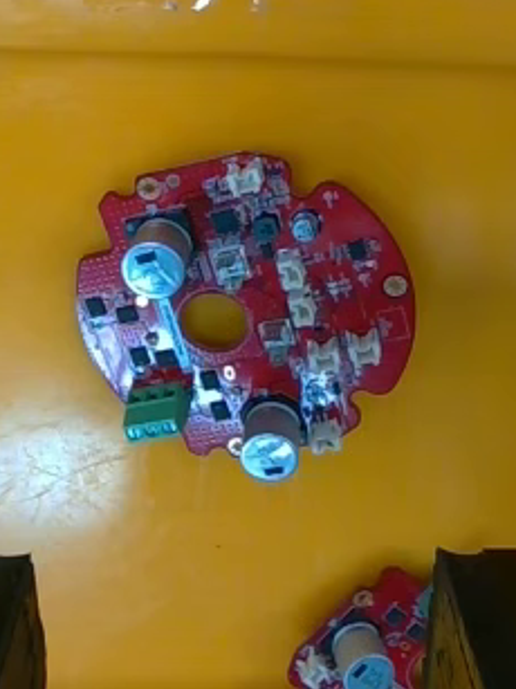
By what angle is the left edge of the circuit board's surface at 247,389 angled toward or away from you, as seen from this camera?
away from me by 5°
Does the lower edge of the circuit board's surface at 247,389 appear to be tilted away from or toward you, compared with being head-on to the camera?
away from me
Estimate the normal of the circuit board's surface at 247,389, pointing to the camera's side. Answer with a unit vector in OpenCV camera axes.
x=-0.06, y=0.54, z=-0.84
